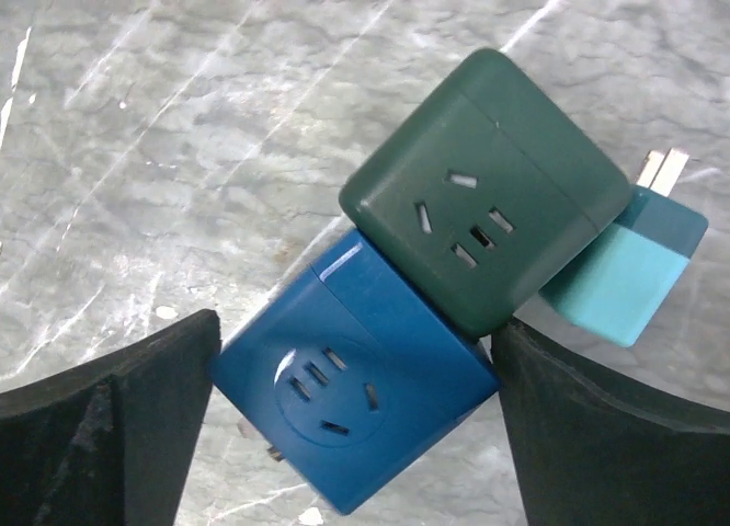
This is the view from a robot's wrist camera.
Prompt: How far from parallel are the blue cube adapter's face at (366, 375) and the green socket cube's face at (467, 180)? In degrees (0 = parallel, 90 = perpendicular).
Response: 2 degrees

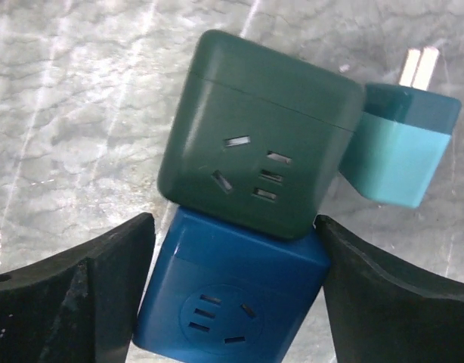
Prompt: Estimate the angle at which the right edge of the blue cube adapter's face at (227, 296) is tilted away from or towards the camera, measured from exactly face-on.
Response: 2 degrees towards the camera

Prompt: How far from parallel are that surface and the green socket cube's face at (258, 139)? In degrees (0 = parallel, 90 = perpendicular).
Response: 2 degrees

